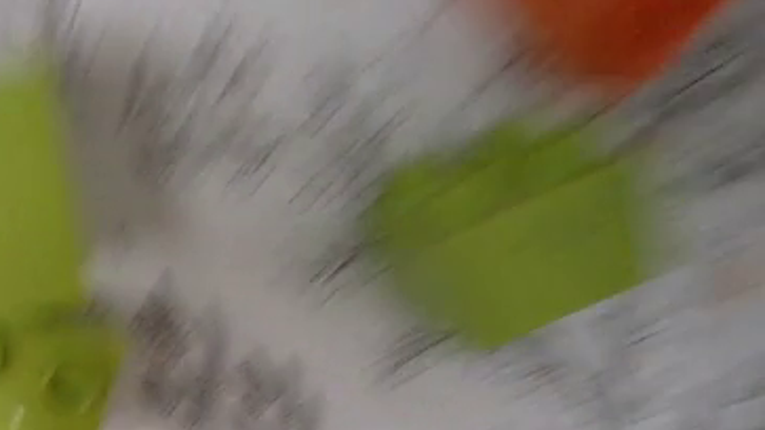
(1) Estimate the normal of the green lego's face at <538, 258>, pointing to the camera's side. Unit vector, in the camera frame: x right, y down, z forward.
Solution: [0.39, 0.12, -0.91]
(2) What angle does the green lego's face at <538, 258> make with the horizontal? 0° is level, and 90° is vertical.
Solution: 3°
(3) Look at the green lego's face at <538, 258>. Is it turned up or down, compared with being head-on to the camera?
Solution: down
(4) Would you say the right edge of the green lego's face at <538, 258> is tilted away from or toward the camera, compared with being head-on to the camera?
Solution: away
